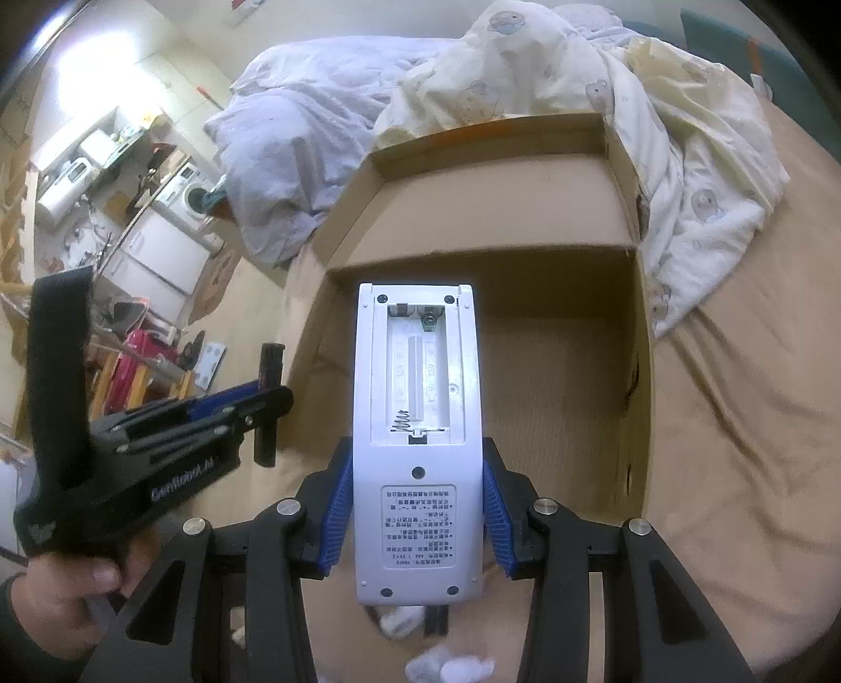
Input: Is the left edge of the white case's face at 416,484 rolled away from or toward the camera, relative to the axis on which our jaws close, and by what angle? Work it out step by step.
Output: Normal (right, down, forward): x=0.02, y=-0.31, z=-0.95
Line between the fingertips: x=1.00, y=0.00, z=0.01
Result: 0 degrees
